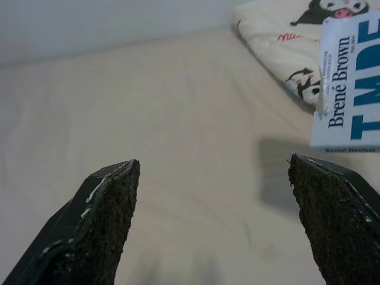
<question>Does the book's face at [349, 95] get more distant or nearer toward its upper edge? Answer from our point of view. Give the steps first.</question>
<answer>Normal (right, down, forward): [-0.71, -0.17, -0.68]
Result: more distant</answer>
